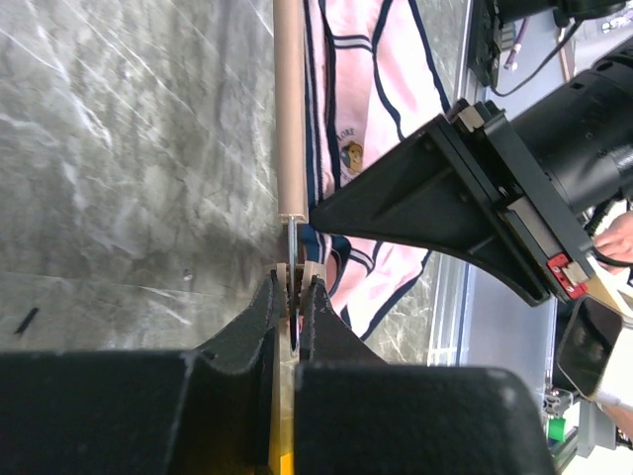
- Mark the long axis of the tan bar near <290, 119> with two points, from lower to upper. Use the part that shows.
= <293, 222> and <288, 0>
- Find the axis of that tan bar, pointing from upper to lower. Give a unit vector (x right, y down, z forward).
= [0.02, 1.00, 0.05]
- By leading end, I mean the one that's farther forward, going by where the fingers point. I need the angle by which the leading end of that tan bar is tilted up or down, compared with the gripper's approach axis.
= Up by 43 degrees
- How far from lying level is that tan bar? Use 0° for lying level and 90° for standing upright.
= 0 degrees
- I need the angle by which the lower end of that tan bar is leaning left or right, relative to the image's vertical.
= Right by 1 degree
